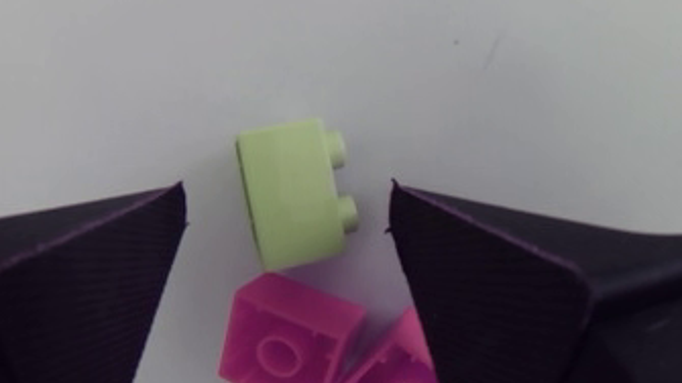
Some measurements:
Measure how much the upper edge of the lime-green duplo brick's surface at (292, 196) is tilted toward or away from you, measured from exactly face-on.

7 degrees toward

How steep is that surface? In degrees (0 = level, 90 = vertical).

26 degrees

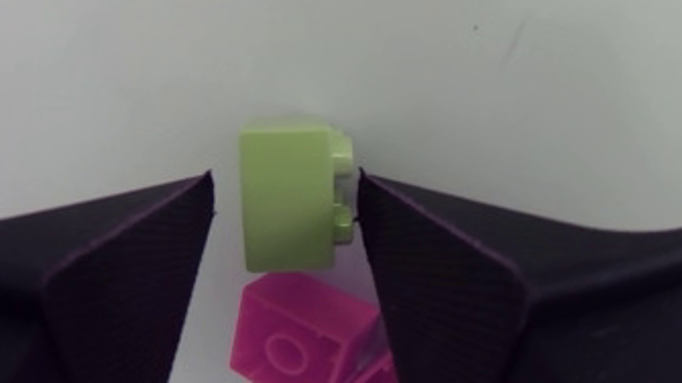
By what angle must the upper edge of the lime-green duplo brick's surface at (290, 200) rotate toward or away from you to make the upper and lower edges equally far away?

Turn it 17 degrees away from me

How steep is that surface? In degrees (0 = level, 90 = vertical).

32 degrees

